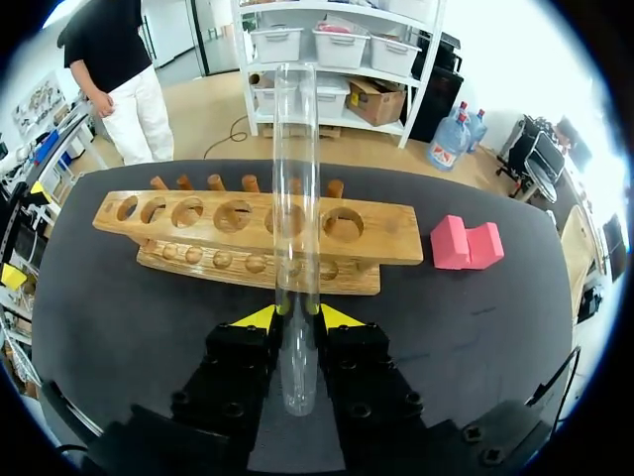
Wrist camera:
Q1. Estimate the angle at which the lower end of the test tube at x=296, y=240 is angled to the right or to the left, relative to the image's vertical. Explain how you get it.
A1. Ends: lower x=299, y=416; upper x=297, y=63
Result: 0°.

